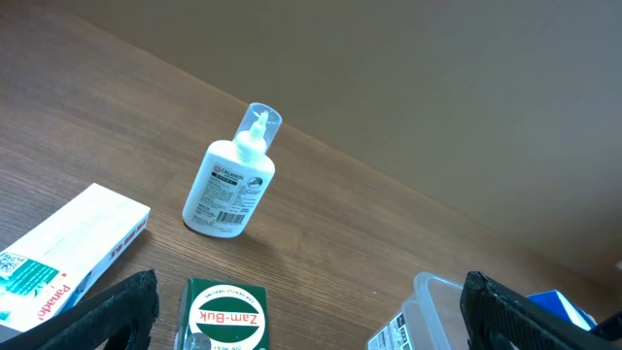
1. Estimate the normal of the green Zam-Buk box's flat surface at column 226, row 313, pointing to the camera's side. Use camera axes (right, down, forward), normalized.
(0.42, -0.75, -0.51)
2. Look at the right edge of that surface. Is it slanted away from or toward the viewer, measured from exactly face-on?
away from the viewer
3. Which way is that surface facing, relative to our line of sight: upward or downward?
upward
